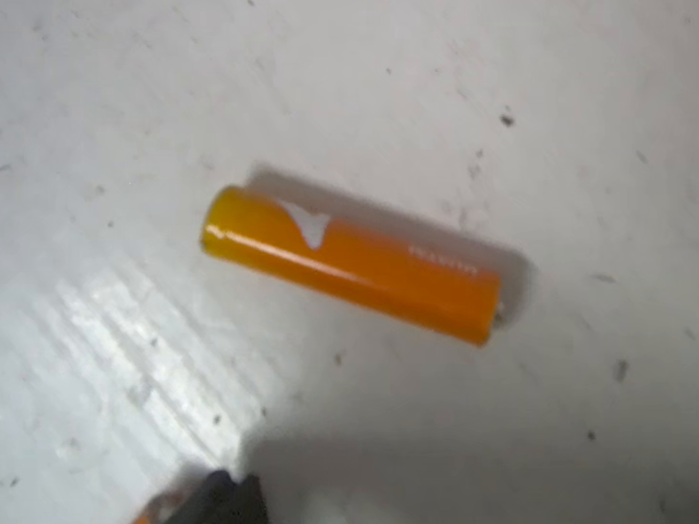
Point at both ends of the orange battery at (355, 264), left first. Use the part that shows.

(207, 215) and (496, 310)

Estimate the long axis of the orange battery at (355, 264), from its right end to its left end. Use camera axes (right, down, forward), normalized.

x=-0.94, y=-0.31, z=0.11

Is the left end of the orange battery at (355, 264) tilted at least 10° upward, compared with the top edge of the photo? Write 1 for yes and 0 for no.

1

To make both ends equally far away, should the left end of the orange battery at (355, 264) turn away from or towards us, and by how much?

turn it 6° towards us

